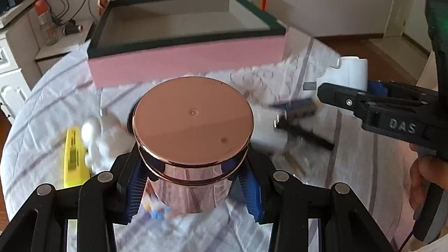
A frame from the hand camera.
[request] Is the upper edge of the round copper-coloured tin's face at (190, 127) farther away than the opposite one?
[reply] Yes.
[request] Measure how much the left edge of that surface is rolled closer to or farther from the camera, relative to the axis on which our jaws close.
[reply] 1 degree farther.
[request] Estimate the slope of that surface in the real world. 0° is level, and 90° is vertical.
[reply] 5 degrees.
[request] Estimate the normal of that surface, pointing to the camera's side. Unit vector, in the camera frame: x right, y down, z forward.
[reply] (0.11, -0.57, -0.81)
